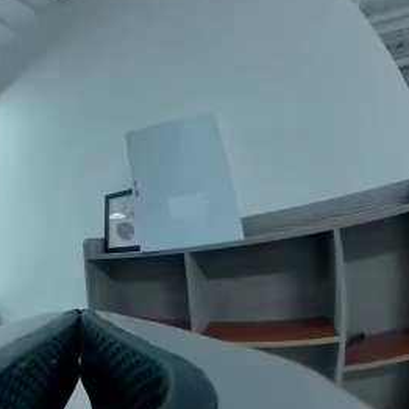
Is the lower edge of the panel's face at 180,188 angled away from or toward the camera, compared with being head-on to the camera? Toward the camera
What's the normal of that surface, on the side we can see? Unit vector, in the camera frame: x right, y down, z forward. (0.08, -0.13, -0.99)
